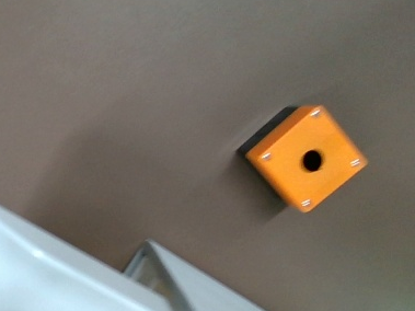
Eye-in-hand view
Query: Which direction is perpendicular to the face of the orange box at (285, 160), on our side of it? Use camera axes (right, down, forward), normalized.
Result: x=0.27, y=0.12, z=-0.95
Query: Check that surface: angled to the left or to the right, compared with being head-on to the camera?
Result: To the right
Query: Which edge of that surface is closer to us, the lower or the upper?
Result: The upper edge
